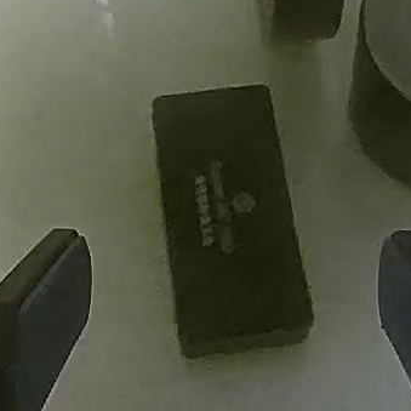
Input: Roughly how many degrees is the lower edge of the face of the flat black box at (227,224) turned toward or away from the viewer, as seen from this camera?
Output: toward the viewer by 25°
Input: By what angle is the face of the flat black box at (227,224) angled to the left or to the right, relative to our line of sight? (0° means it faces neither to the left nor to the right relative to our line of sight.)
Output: to the right by 2°
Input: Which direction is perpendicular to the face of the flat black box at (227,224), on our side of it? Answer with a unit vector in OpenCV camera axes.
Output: [0.01, -0.44, -0.90]
